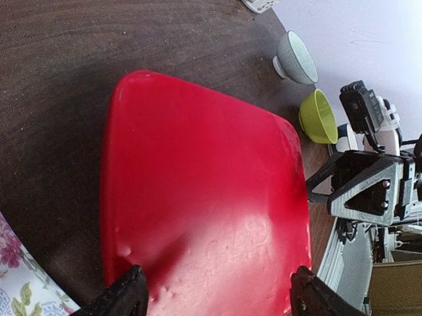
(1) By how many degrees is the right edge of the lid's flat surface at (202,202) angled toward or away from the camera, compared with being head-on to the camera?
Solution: 35 deg away from the camera.
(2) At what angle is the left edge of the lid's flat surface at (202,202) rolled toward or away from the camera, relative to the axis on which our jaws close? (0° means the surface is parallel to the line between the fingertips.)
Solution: 38 deg toward the camera.
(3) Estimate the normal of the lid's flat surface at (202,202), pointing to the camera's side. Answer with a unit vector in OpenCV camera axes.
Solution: [0.60, -0.23, -0.77]
